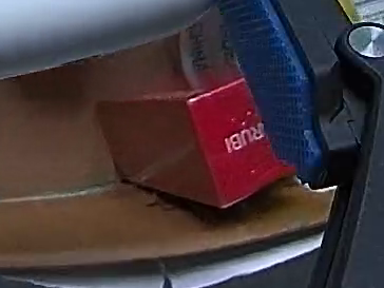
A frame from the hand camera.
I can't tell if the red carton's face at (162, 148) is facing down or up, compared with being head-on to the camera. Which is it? Down.
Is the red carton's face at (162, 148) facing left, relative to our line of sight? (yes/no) Yes.
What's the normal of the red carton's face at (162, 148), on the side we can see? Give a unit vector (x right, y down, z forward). x=-0.85, y=0.37, z=-0.37
